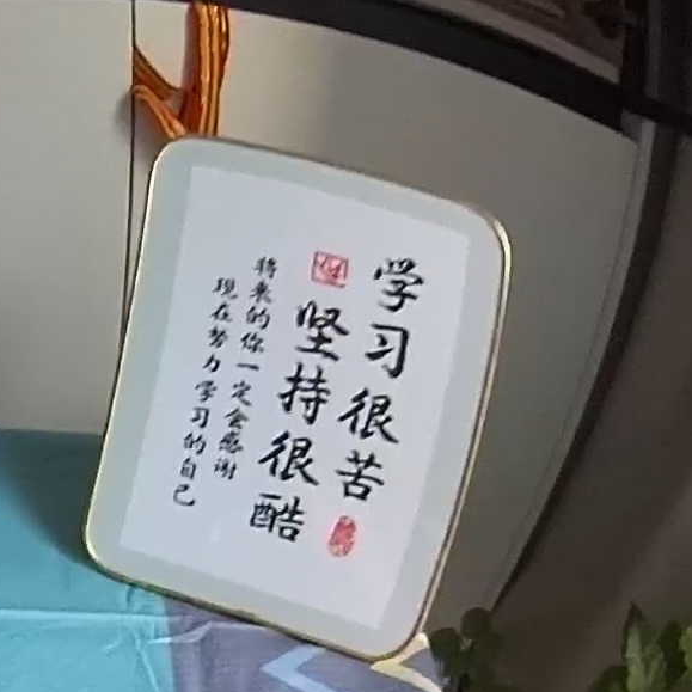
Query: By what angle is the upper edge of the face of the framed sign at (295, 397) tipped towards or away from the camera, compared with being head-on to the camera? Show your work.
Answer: Normal (right, down, forward): [0.10, -0.06, -0.99]
Result: 0 degrees
